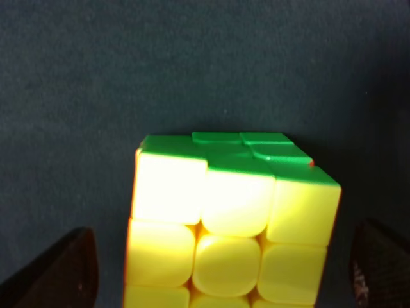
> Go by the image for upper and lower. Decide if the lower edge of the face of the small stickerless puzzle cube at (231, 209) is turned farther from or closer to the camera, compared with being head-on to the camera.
Farther.
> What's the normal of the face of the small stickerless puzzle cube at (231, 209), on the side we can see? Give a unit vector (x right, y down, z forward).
[0.03, 0.21, -0.98]
